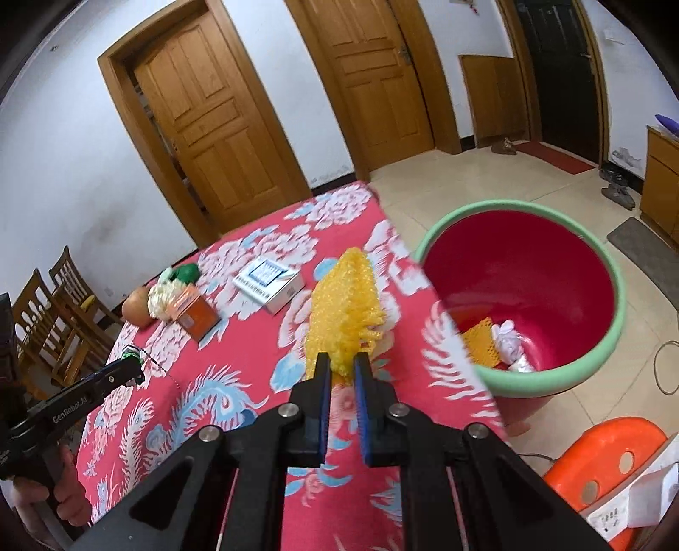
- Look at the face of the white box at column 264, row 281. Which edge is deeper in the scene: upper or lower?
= upper
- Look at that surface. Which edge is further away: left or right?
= left
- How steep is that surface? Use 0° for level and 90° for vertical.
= 1 degree
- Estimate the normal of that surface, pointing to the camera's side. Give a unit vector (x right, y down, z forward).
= (-0.32, -0.72, -0.62)
